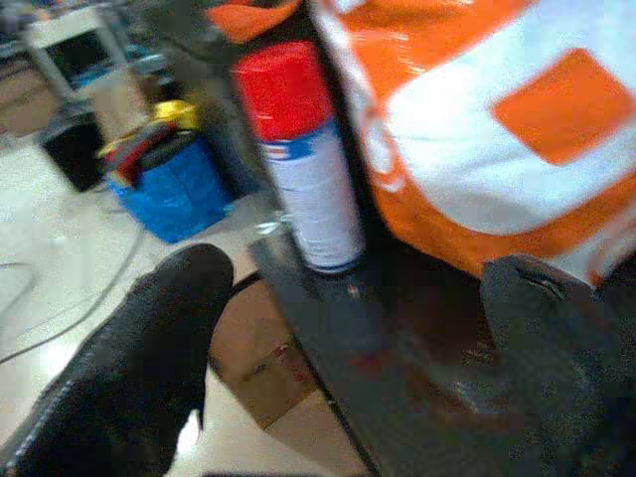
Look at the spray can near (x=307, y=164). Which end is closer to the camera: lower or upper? upper
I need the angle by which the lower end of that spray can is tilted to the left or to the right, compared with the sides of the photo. right by 17 degrees
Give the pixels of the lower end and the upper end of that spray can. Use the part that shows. (x=340, y=272) and (x=271, y=46)
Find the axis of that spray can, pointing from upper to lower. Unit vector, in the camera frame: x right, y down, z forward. [0.23, 0.69, 0.68]
